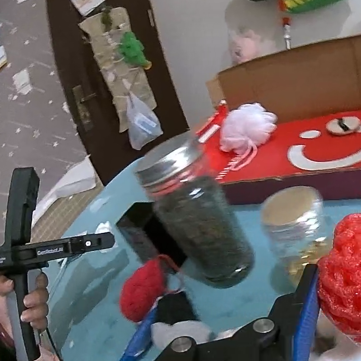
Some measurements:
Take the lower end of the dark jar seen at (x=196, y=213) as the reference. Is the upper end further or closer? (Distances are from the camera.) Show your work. Ends: upper (x=159, y=145); lower (x=240, y=278)
Axis, lower to upper (right, down, forward): x=-0.48, y=-0.81, z=-0.34
Result: Closer.
